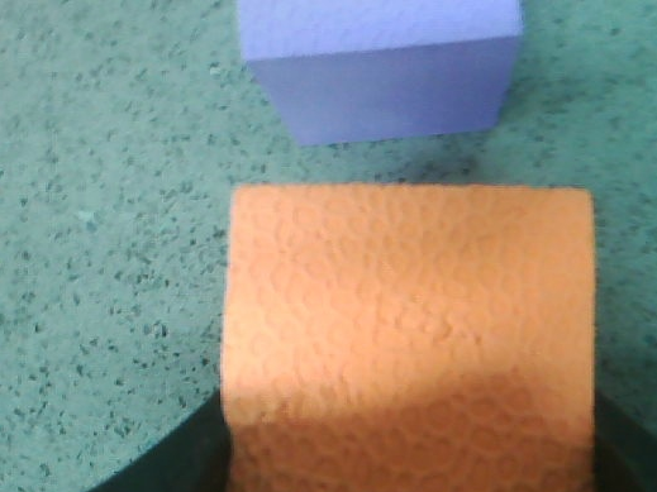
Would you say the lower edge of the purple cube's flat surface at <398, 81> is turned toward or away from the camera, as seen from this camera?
away from the camera
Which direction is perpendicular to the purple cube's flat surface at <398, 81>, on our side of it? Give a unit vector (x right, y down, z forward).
(0.06, 0.98, -0.16)
